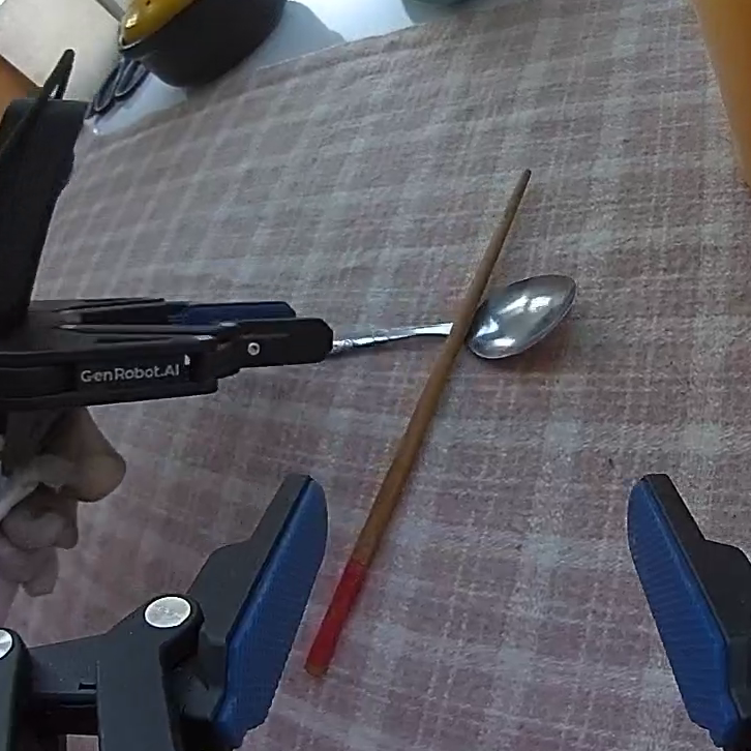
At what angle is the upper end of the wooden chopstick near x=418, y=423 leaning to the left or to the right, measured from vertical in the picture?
23° right
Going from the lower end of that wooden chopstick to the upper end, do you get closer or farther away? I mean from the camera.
Farther away
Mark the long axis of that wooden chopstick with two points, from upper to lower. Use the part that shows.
x=528, y=169 and x=312, y=675
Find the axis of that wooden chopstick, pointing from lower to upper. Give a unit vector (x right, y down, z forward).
(0.41, -0.90, 0.16)
